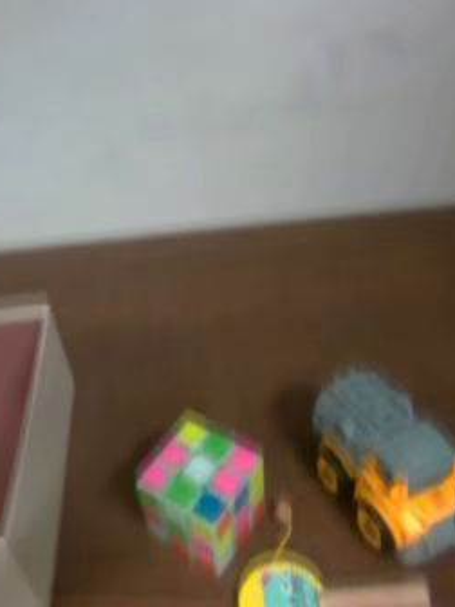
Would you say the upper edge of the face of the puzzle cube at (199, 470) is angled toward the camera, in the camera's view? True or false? False
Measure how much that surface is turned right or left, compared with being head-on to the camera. Left by 5 deg
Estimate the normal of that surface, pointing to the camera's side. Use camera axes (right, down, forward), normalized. (-0.05, -0.77, -0.64)
